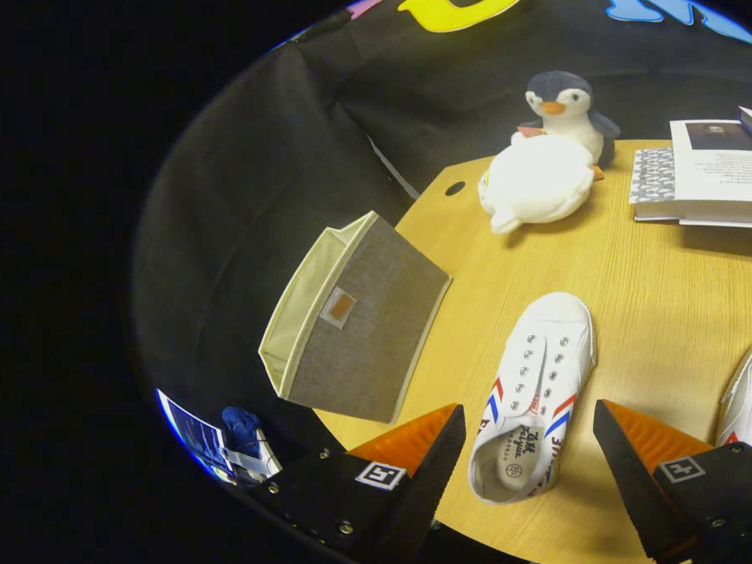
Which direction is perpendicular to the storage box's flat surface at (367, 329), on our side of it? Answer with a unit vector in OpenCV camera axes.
(0.55, 0.02, -0.84)
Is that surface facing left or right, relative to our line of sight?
Right
